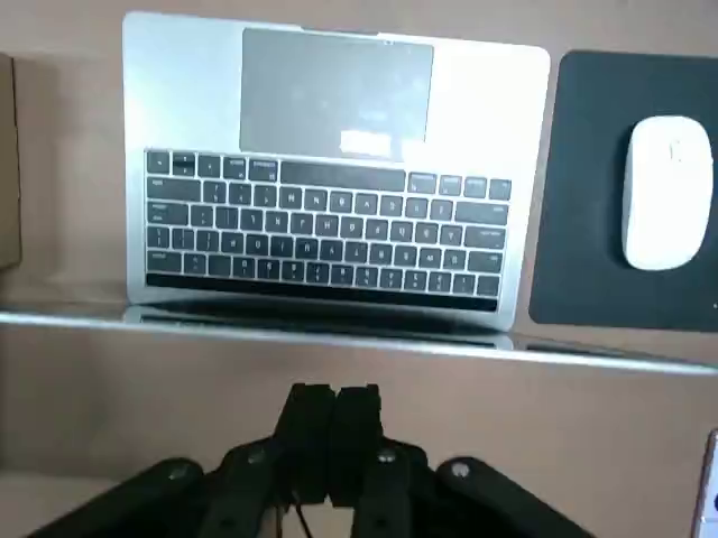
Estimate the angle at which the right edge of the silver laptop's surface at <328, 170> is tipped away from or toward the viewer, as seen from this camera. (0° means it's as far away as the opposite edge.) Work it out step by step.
Normal (right, down, forward): (0.00, 0.17, -0.99)
Result: 4 degrees toward

